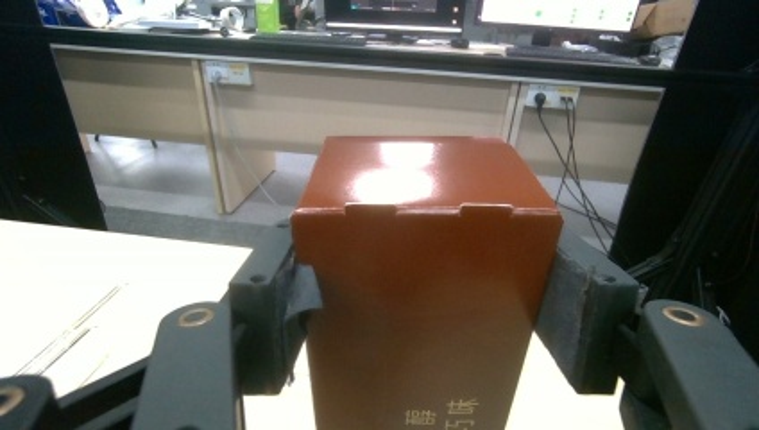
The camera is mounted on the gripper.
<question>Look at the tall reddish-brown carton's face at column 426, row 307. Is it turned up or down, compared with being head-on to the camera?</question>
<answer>Down</answer>
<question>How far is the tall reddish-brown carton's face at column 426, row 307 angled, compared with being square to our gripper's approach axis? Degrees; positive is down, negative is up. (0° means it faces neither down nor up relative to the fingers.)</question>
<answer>6</answer>
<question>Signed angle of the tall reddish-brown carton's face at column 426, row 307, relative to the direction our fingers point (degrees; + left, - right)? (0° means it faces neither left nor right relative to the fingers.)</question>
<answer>-3</answer>
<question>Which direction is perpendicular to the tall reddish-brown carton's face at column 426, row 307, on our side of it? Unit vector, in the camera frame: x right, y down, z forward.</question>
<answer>x=0.05, y=0.38, z=-0.92</answer>
